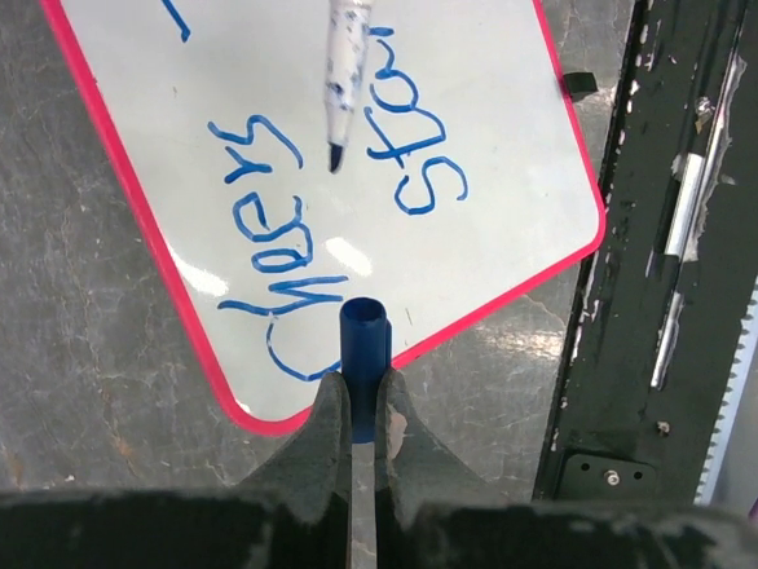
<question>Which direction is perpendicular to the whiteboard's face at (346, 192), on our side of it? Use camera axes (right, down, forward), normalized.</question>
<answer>x=0.55, y=-0.11, z=-0.83</answer>
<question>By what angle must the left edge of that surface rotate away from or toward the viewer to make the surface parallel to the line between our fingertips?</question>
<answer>Turn it 33 deg away from the viewer.</answer>
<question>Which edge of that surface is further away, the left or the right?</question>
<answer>Right.</answer>
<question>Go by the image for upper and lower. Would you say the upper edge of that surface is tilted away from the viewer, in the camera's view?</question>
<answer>Yes.</answer>
